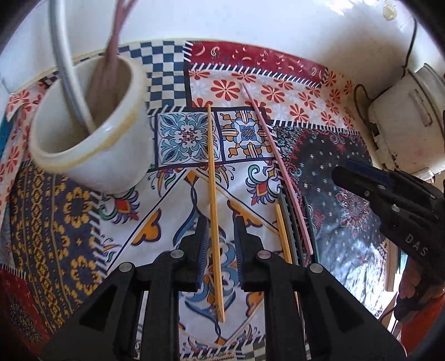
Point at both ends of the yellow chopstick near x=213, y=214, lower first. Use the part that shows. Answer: x=221, y=322 and x=209, y=104
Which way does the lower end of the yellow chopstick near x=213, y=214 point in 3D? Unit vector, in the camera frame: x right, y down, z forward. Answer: x=0.06, y=0.96, z=-0.27
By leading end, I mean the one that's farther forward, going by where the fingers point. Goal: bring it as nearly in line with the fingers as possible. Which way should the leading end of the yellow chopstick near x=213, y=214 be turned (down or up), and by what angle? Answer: Turn it down by 58°
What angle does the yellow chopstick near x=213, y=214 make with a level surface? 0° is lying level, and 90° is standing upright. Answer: 1°
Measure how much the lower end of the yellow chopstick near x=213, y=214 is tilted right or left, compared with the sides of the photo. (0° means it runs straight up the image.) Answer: Right by 3°
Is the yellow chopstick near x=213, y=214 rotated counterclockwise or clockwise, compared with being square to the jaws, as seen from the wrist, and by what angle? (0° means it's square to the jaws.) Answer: Counterclockwise by 4°
